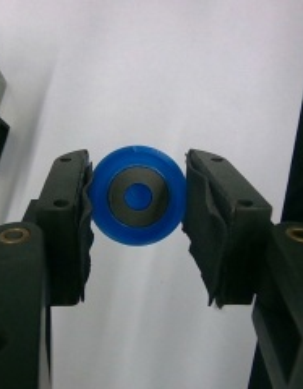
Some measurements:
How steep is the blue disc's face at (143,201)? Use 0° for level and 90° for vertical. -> 15°.
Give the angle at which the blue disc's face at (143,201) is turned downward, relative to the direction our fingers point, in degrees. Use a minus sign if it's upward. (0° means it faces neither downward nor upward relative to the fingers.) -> -11
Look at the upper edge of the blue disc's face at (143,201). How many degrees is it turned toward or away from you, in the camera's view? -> 8° toward.
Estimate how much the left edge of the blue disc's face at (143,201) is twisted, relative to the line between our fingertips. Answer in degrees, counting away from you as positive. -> 0
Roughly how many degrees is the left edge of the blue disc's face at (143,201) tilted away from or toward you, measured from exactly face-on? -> 5° toward.
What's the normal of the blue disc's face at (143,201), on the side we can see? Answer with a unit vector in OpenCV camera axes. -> [0.11, 0.11, -0.99]
